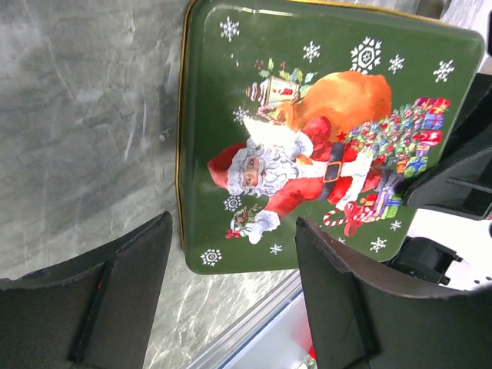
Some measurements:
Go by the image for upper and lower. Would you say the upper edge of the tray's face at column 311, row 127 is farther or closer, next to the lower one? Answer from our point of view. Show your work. Normal (right, down, forward): x=0.25, y=0.49, z=-0.83
Result: closer
